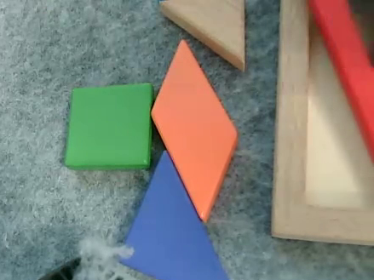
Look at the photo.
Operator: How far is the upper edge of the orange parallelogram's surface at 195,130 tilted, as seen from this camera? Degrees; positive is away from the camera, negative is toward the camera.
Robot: 23
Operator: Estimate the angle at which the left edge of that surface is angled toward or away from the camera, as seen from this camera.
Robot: 8 degrees away.
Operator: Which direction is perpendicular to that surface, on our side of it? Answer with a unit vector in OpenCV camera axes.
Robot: x=-0.14, y=-0.37, z=-0.92
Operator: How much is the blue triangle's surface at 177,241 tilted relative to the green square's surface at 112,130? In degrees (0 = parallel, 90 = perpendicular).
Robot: 1 degree.
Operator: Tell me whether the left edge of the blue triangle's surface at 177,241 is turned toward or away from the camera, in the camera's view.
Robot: Away.
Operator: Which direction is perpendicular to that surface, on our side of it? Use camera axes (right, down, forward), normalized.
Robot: x=-0.15, y=-0.35, z=-0.93
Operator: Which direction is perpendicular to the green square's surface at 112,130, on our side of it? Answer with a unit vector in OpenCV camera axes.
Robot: x=-0.15, y=-0.36, z=-0.92
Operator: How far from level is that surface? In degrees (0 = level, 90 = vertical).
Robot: 0 degrees.
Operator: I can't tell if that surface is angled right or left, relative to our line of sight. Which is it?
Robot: Left.
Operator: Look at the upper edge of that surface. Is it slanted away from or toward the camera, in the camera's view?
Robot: Away.
